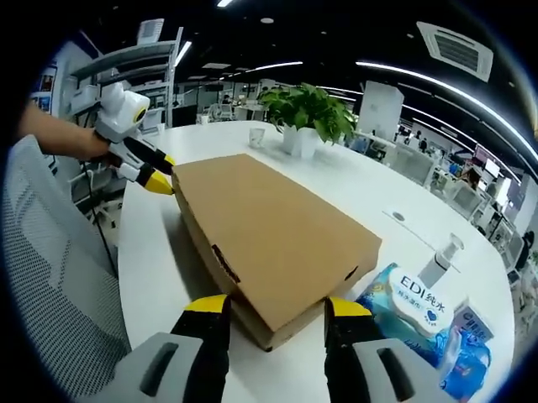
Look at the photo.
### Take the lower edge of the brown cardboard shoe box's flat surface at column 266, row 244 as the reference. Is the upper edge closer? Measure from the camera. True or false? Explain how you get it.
Normal (right, down, forward): (0.08, -0.84, -0.54)
Result: False.

